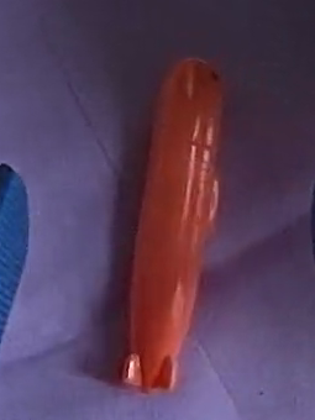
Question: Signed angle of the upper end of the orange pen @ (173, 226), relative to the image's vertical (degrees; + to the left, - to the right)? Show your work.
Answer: Ends: upper (199, 59); lower (147, 391)
Result: -9

